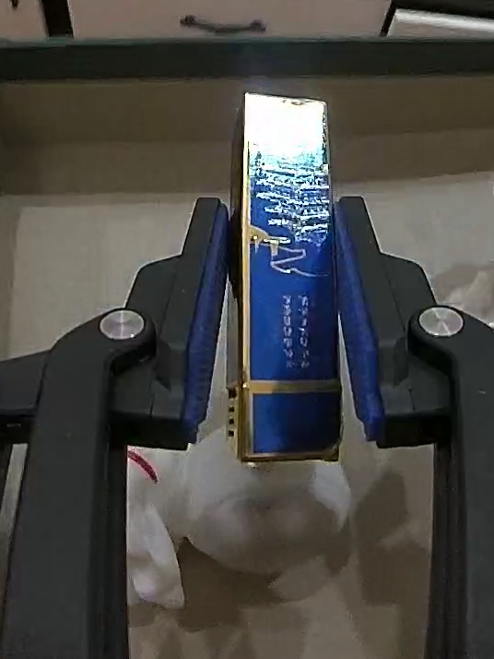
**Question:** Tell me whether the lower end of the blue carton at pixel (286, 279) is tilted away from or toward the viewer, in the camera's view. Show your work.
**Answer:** Ends: lower (291, 463); upper (279, 92)
Axis, upper to lower (right, down, forward): [0.00, 0.98, -0.22]
Result: Toward.

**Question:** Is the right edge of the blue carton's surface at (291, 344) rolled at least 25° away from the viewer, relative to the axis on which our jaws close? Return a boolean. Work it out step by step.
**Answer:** Normal (right, down, forward): [0.21, -0.15, -0.97]
Line between the fingertips: [1.00, 0.01, -0.03]
Result: False

